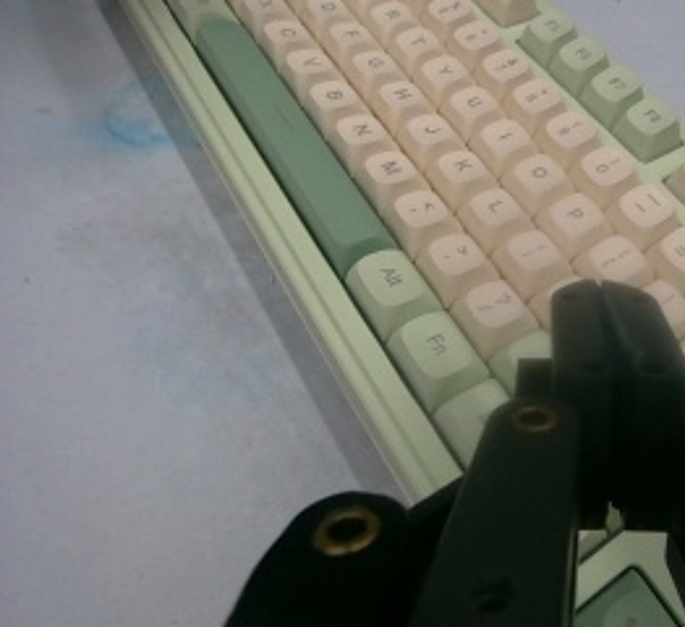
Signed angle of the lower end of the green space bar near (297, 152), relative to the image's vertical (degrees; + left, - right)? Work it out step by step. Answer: Ends: lower (367, 262); upper (212, 20)
Result: -33
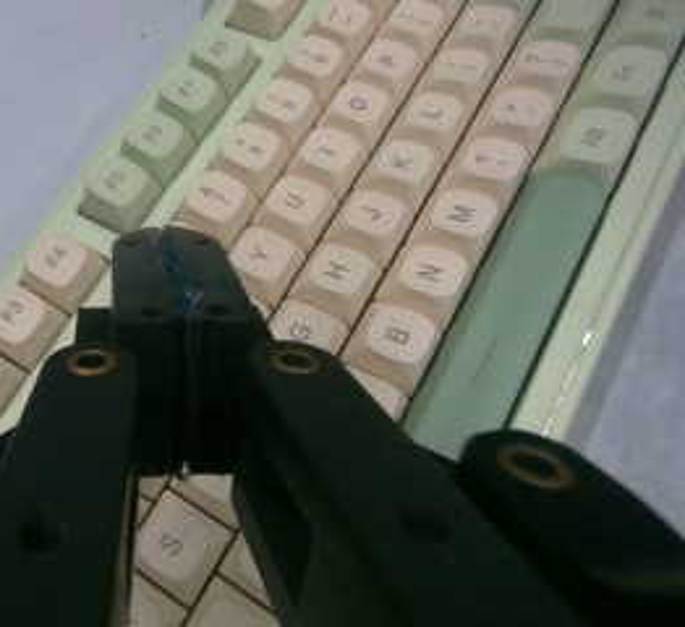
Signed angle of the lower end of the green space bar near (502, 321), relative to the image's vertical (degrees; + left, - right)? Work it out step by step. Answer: Ends: lower (436, 451); upper (575, 176)
Result: 27
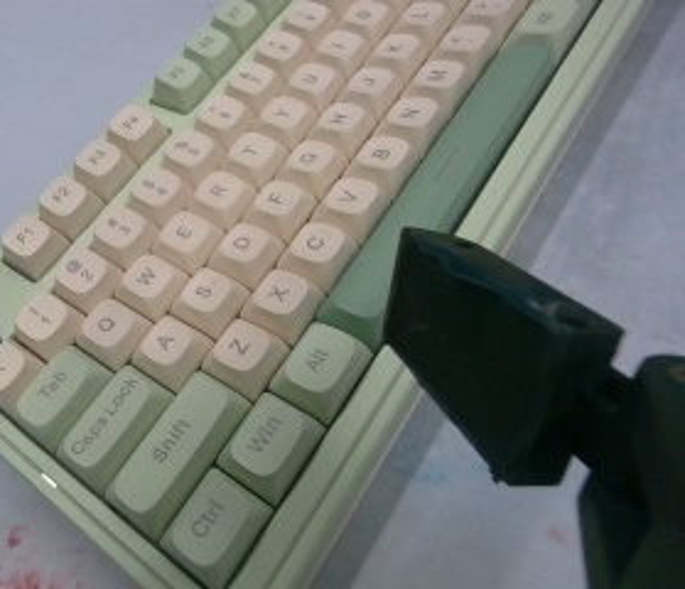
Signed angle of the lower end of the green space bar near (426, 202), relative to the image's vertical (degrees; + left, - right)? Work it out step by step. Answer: Ends: lower (328, 325); upper (549, 49)
Result: 39
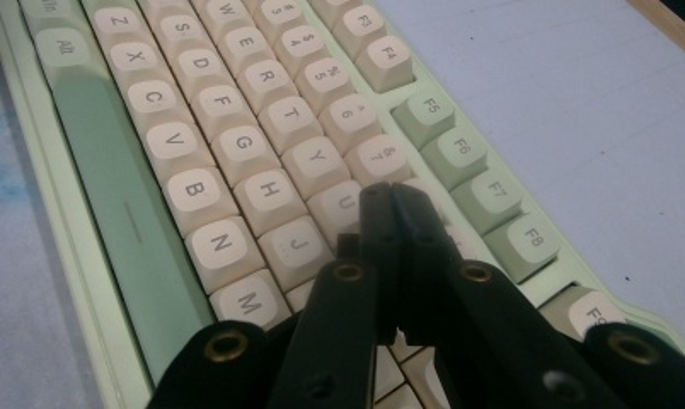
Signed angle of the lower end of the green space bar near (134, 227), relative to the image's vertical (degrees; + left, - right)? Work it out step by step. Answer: Ends: lower (188, 365); upper (76, 74)
Result: -21
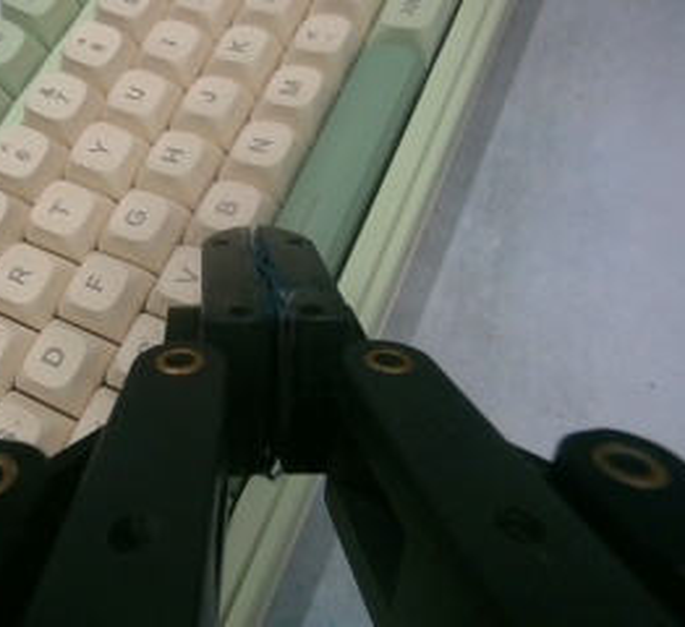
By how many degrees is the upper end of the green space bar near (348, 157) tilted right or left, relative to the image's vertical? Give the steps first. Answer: Ends: upper (400, 44); lower (302, 258)
Result: right by 25 degrees
